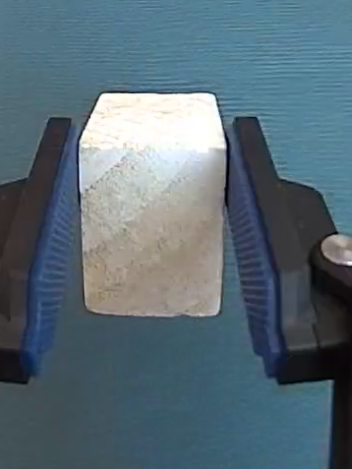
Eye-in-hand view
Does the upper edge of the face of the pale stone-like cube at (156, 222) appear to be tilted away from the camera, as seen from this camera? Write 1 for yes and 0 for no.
0
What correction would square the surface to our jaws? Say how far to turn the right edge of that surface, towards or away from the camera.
Turn it away from the camera by 4°.
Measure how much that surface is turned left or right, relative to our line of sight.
Left by 3°.
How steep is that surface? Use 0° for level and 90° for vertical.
60°.
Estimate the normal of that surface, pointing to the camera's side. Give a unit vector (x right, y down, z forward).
x=-0.02, y=0.51, z=-0.86
